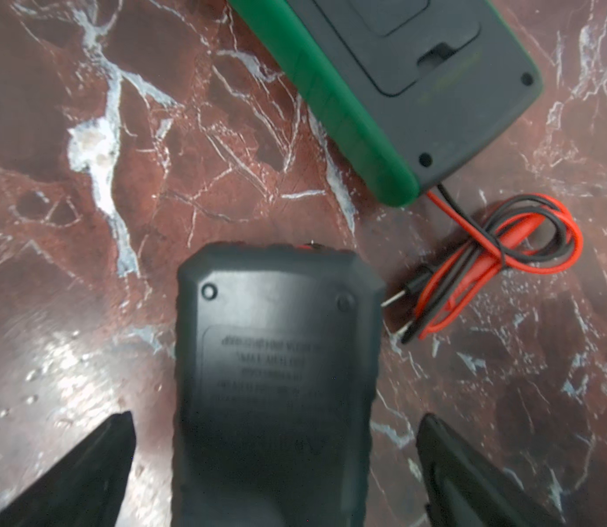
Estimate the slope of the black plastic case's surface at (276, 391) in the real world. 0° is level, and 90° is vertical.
10°
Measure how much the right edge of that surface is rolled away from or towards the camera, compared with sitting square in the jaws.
Towards the camera by 1°
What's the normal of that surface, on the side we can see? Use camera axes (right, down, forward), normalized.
x=0.08, y=-0.05, z=-1.00
